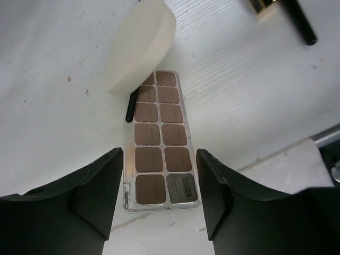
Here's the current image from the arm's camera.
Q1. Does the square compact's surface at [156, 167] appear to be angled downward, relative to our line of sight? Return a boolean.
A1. False

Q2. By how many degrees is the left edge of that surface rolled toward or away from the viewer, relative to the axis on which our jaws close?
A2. 6 deg toward.

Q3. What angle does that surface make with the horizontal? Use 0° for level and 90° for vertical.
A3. 54 deg.

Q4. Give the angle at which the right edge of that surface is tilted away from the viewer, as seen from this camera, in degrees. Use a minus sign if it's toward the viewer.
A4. 3

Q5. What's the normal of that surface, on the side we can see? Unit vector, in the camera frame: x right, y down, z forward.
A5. x=0.09, y=-0.65, z=-0.76

